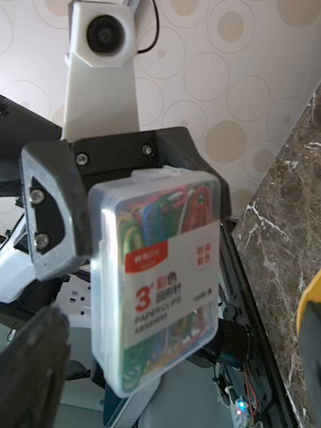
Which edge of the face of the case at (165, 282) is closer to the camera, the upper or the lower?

the upper edge

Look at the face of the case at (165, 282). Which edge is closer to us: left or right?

the left edge

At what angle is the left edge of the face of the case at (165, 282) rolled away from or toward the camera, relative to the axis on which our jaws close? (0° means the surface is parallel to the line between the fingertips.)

toward the camera by 37°

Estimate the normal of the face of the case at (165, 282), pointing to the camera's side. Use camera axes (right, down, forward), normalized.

x=0.54, y=0.24, z=-0.81

